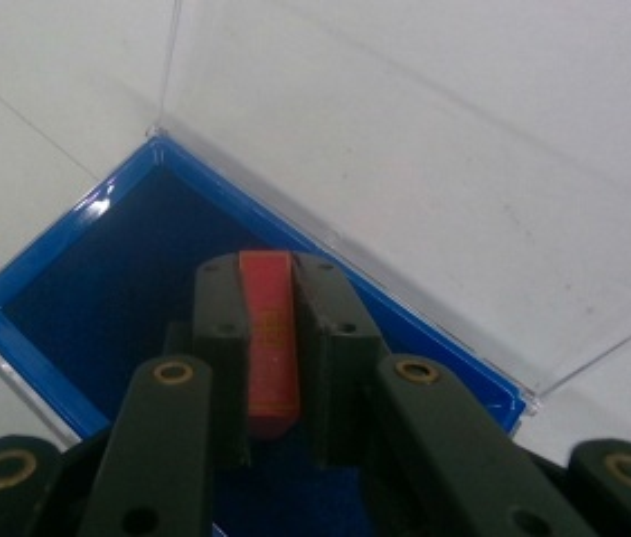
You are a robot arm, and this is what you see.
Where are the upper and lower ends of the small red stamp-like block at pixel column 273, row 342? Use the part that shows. column 266, row 250 and column 279, row 439
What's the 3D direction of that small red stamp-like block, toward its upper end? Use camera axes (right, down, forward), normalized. (-0.10, -0.87, 0.49)
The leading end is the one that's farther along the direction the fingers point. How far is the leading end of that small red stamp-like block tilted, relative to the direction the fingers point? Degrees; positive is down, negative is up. -43
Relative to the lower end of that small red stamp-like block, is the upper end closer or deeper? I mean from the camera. deeper
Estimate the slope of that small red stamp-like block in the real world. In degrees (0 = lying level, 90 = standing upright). 5 degrees
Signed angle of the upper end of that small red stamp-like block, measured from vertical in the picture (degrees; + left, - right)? 4
